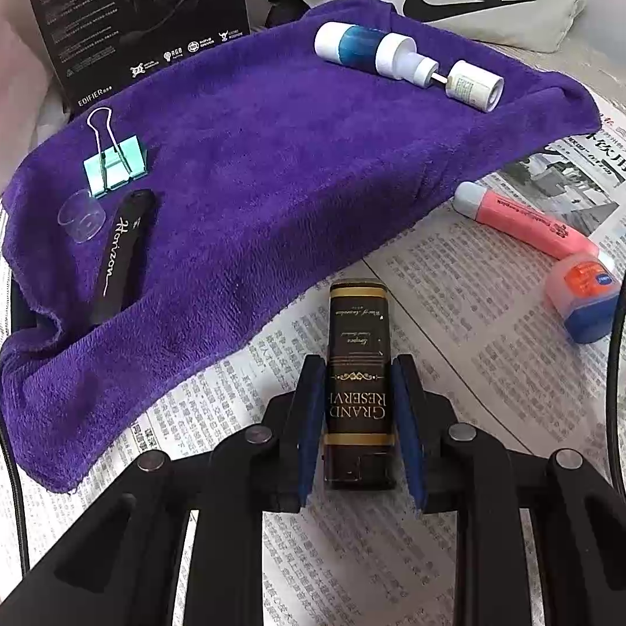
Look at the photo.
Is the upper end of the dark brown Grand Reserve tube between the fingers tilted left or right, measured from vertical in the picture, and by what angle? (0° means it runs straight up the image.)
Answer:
Left by 1°.
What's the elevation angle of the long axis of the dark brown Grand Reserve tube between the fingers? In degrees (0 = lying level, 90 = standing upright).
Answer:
2°.
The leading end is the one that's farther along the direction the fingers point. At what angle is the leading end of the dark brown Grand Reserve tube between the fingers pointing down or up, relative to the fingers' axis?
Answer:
Up by 43°.
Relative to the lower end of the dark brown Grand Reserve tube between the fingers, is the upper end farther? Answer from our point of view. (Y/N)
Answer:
Y
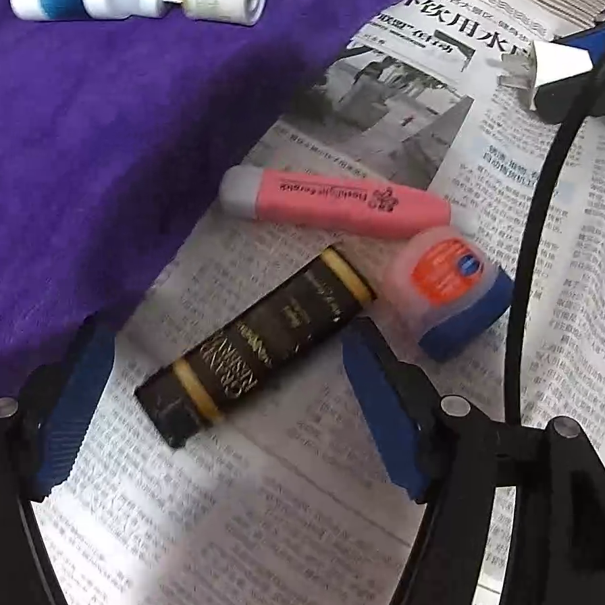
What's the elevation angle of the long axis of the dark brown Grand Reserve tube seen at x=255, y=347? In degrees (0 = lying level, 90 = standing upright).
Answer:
1°.
